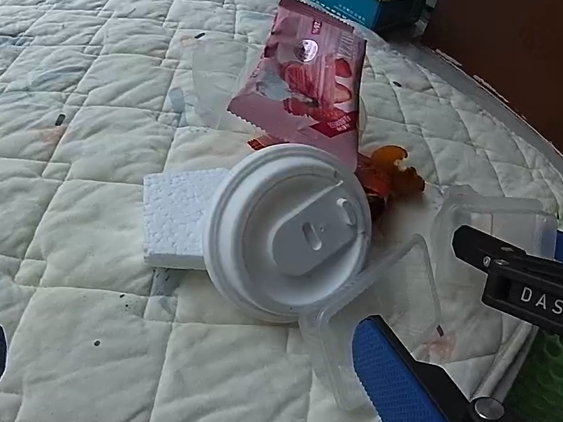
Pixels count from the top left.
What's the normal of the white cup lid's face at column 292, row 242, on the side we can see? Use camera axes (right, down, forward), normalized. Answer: (0.37, 0.13, -0.92)
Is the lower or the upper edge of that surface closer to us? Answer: Upper
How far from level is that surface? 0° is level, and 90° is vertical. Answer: 46°
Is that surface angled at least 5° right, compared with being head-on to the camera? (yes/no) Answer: Yes
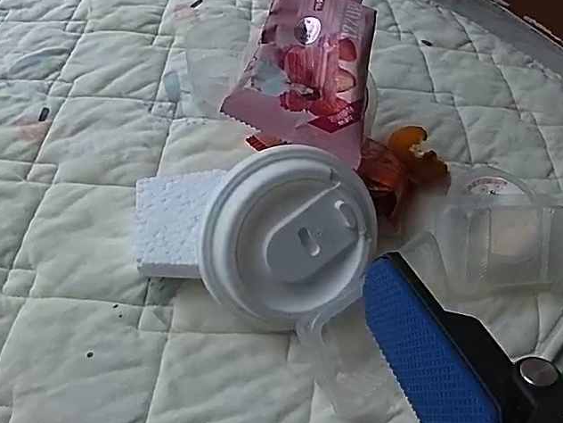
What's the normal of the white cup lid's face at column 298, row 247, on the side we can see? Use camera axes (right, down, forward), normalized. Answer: (0.30, 0.16, -0.94)
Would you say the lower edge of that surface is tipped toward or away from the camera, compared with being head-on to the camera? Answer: Away
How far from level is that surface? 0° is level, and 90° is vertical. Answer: 45°
